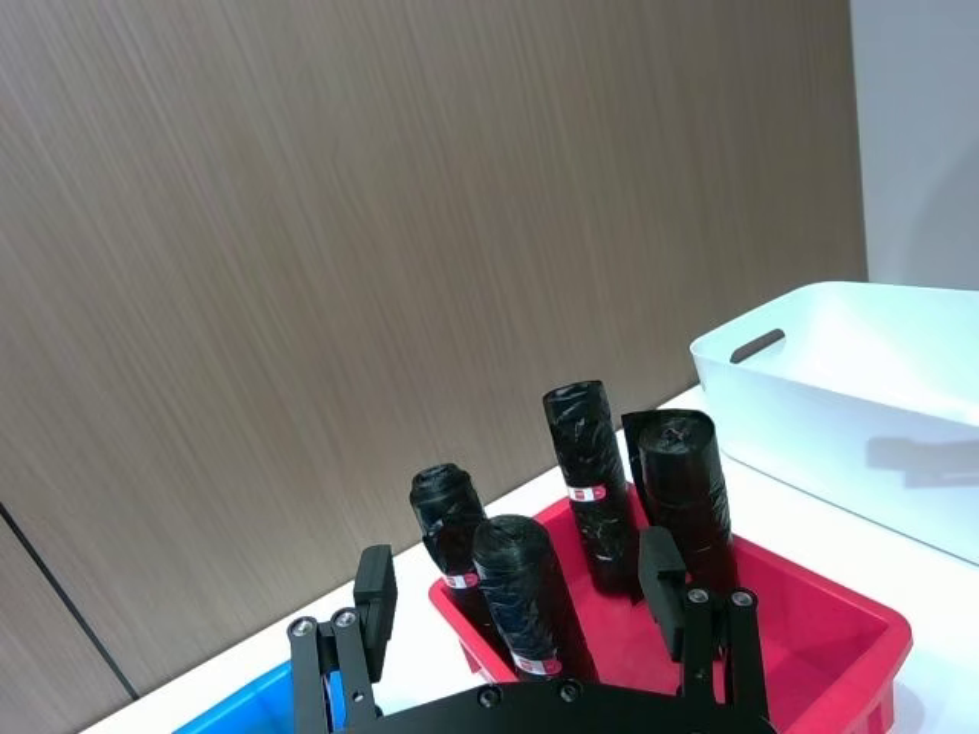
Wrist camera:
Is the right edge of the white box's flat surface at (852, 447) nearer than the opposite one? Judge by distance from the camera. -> Yes
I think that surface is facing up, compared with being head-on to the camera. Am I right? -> No
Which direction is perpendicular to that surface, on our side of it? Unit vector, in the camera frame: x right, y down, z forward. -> (-0.84, 0.46, -0.28)
